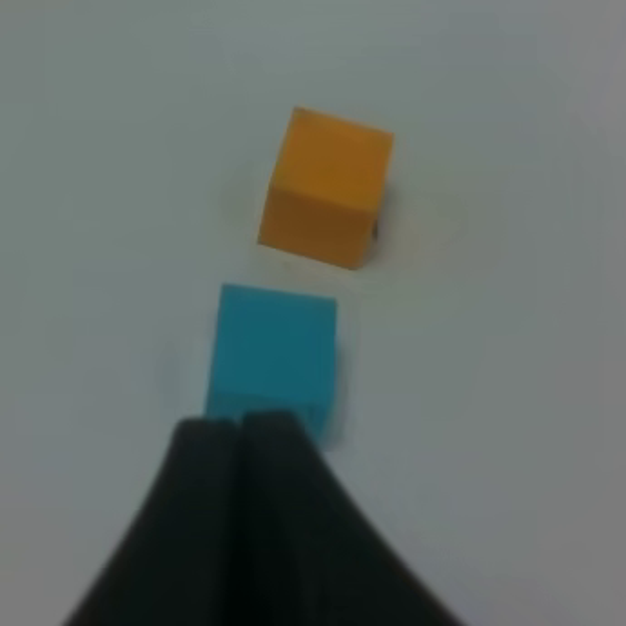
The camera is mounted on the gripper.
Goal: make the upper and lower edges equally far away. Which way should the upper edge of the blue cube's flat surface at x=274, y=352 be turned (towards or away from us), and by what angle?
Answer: turn it 29 degrees towards us
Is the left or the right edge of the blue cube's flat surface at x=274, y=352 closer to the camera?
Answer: left
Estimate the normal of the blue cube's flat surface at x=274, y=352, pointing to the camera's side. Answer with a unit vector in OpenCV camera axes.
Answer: (0.17, -0.51, -0.84)
